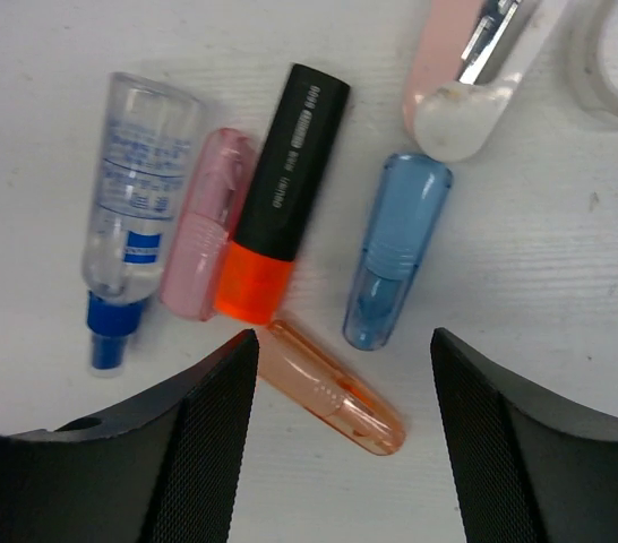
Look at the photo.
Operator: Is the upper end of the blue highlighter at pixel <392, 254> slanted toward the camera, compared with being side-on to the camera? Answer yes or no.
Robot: Yes.
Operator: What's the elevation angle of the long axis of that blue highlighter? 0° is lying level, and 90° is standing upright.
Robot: 3°.
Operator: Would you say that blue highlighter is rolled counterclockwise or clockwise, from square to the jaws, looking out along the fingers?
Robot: Clockwise.
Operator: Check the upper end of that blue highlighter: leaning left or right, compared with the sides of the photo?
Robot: Right.
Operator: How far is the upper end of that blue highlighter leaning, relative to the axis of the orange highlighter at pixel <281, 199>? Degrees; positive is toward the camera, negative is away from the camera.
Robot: 5
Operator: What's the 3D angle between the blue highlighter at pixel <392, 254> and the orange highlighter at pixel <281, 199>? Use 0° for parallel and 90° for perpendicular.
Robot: 8°.
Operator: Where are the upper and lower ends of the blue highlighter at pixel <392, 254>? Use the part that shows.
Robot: <426, 156> and <359, 349>
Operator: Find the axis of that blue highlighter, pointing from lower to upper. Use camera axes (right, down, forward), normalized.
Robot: (0.24, -0.89, -0.39)
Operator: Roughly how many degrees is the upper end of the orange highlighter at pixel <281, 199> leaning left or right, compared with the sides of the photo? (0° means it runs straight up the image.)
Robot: 20° right.
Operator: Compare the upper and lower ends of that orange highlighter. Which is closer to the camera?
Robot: The upper end.
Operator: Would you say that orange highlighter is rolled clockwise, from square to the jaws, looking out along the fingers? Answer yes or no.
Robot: Yes.
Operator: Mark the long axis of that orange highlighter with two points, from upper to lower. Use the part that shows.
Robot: <328, 74> and <237, 318>
